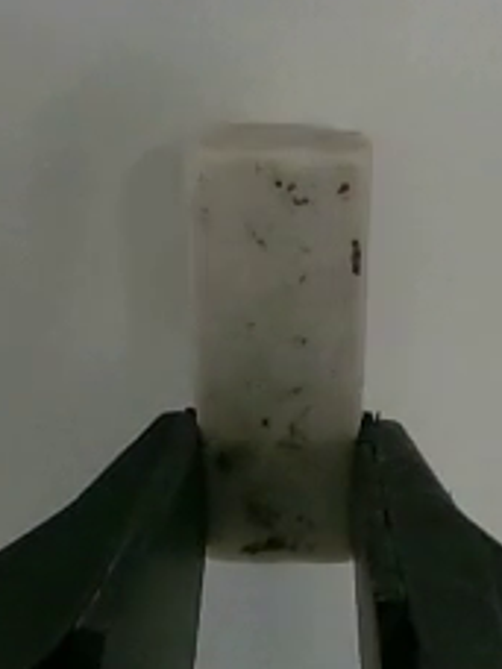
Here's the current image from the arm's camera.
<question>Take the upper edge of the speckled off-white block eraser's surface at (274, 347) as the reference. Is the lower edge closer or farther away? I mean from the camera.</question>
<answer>farther away</answer>
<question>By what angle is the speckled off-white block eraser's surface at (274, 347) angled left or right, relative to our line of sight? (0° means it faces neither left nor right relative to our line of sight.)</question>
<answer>left by 1 deg</answer>
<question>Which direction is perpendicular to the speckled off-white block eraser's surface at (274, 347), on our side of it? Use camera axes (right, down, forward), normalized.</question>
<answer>(-0.04, 0.37, -0.93)</answer>
